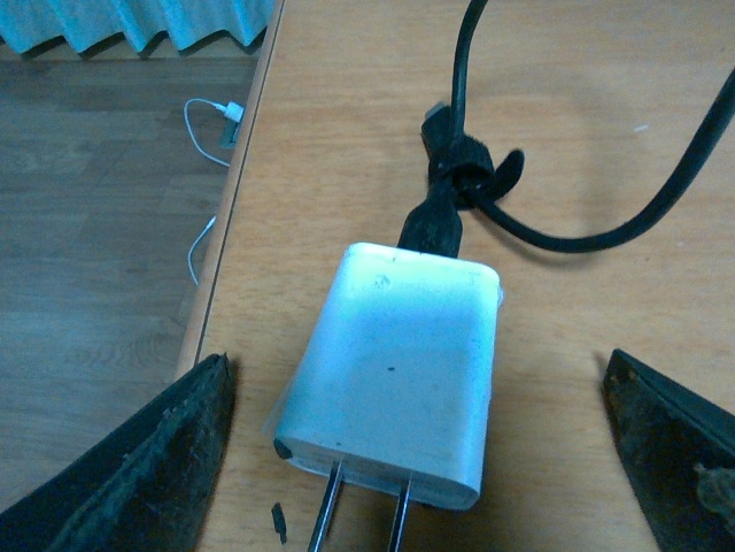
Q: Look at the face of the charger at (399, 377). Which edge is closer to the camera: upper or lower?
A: The lower edge.
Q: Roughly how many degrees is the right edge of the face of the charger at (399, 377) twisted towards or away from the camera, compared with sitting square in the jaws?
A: Towards the camera by 3°.
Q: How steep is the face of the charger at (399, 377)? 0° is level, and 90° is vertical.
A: 1°.
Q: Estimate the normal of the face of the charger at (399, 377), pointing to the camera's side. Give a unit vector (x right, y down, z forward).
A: x=-0.03, y=-0.61, z=-0.79
